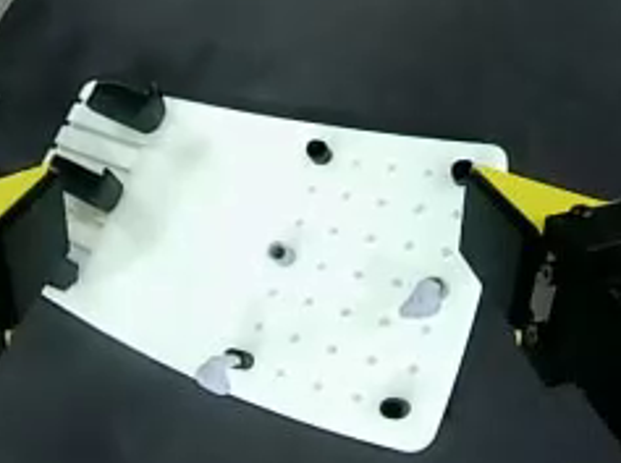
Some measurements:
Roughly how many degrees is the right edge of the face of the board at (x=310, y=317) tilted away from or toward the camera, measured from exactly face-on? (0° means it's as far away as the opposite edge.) 18° toward
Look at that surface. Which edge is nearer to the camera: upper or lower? Lower
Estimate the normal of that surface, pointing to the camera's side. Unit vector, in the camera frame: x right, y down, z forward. x=-0.31, y=-0.28, z=-0.91
